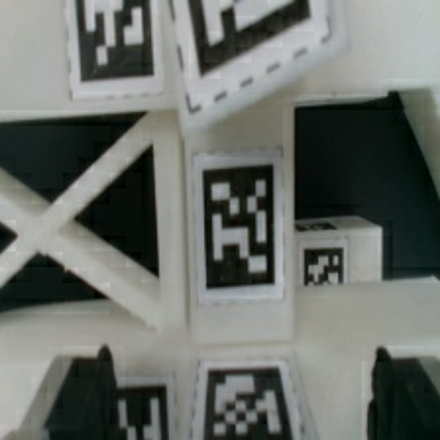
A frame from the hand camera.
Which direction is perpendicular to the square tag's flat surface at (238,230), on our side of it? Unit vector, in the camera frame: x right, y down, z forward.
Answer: [-0.04, 0.15, -0.99]
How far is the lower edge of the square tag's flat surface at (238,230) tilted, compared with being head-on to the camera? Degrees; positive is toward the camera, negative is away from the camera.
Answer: -10
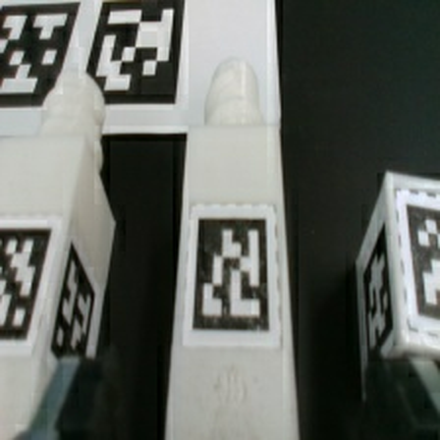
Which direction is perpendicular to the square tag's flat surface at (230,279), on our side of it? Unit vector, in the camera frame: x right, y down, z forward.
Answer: [-0.06, -0.57, -0.82]
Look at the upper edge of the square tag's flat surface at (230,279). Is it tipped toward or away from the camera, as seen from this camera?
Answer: away
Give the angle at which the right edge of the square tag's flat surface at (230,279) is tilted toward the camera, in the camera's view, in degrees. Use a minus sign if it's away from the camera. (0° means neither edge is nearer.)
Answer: 2
